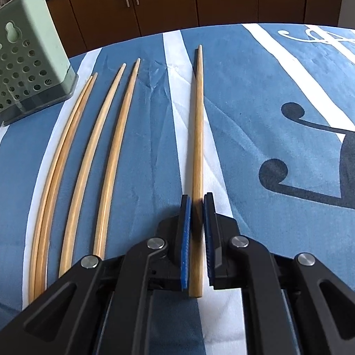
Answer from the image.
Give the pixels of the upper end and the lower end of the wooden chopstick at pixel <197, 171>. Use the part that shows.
<200, 45> and <195, 297>
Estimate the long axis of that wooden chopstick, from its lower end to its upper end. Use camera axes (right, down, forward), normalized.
[0.07, -0.86, 0.50]
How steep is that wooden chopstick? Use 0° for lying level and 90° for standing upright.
1°
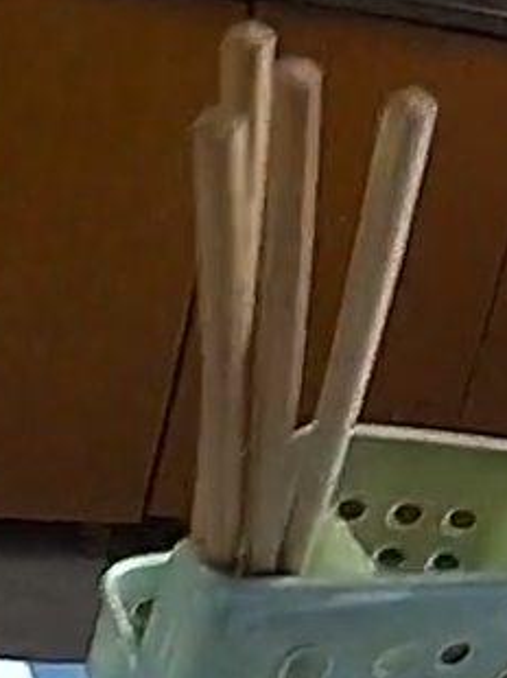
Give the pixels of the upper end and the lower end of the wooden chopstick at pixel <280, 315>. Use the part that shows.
<291, 58> and <257, 572>
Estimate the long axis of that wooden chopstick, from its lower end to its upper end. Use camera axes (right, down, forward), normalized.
[0.04, -0.67, -0.74]
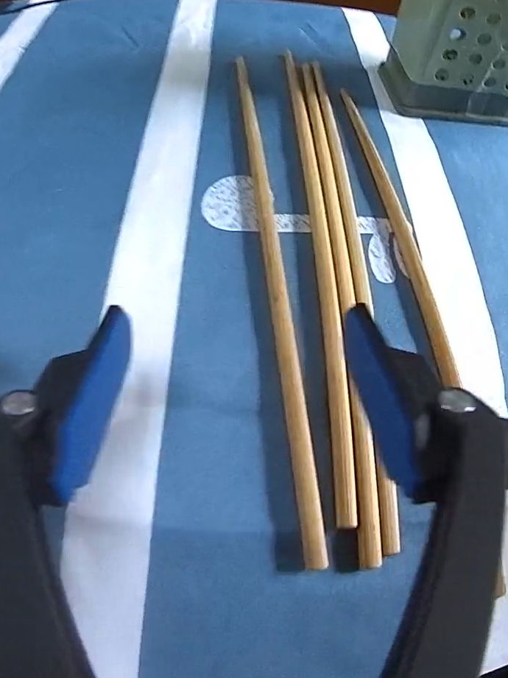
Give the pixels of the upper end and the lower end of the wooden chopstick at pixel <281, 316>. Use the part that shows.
<240, 58> and <316, 570>
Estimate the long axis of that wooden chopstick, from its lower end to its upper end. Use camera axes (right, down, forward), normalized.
[-0.10, -0.92, 0.39]
